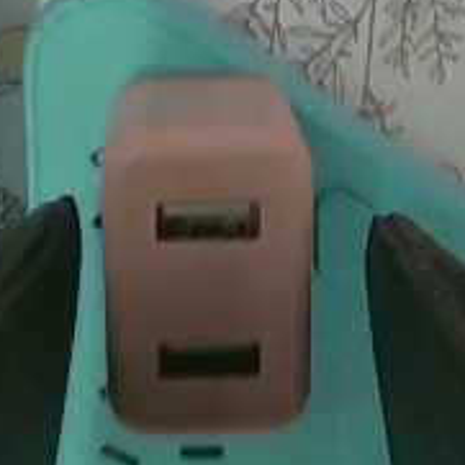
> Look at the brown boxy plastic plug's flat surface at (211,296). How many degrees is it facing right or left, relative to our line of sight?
4 degrees right.
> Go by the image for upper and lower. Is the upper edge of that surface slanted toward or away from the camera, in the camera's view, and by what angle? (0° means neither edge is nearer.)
22 degrees toward the camera.
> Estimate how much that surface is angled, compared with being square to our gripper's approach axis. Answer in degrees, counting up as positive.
38
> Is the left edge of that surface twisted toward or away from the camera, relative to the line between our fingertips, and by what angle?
5 degrees toward the camera.
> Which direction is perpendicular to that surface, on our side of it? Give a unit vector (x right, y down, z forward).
[0.08, 0.32, -0.94]
